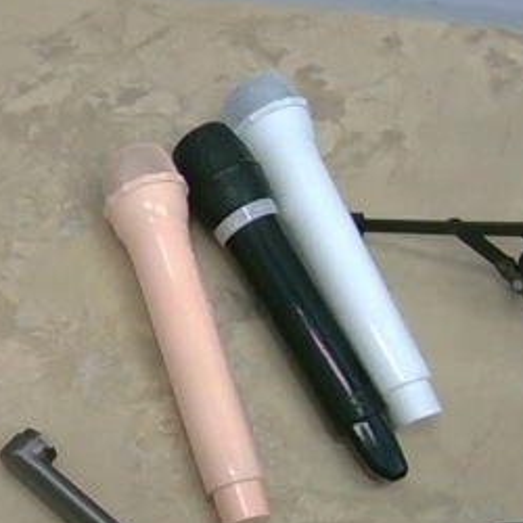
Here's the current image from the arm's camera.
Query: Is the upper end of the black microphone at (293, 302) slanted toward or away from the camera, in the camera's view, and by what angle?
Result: Away from the camera by 14 deg.
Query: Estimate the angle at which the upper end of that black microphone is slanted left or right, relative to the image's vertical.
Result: Left by 29 deg.
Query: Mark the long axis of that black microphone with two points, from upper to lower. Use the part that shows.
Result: (195, 129) and (393, 481)
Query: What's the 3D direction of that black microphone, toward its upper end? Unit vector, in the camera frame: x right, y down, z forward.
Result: [-0.47, -0.84, 0.29]
